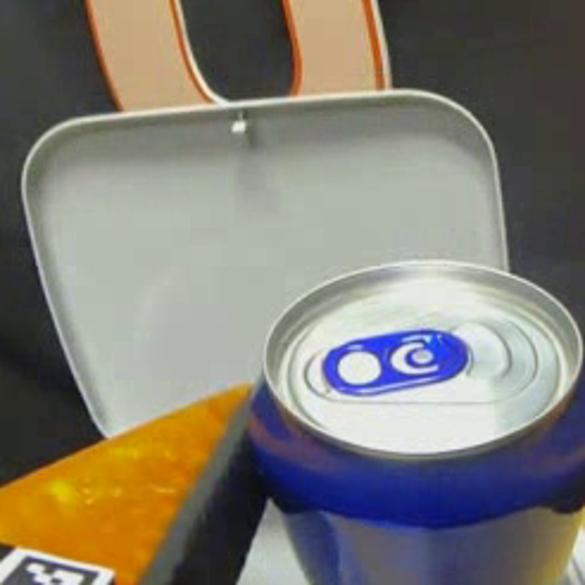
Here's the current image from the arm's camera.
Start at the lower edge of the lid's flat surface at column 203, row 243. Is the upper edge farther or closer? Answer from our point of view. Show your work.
Normal (right, down, forward): (-0.04, 0.45, -0.89)
Result: Closer.
